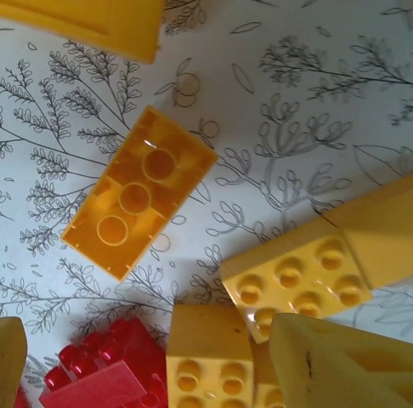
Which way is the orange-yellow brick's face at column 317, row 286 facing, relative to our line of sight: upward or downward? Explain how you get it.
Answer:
Normal (right, down, forward): (0.01, 0.18, -0.98)
Result: Down.
